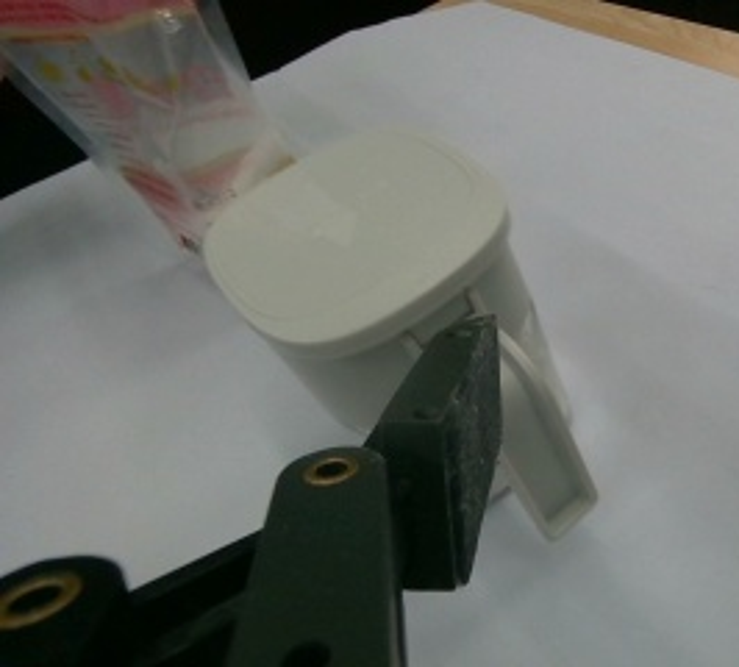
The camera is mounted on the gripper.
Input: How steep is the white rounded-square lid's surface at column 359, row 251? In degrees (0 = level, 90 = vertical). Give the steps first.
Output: Normal (right, down, forward): [-0.41, -0.63, -0.66]
Up: [-0.42, -0.64, -0.64]
Result: 2 degrees
